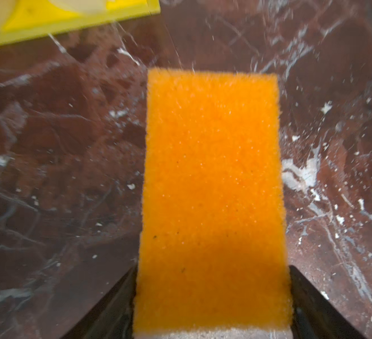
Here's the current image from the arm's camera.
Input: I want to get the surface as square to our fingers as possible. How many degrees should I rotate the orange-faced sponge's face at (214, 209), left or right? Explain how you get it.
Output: Normal (right, down, forward): x=-0.05, y=-0.19, z=-0.98
Fingers: x=0.11, y=-0.45, z=0.89
Result: Turn it left by 6°
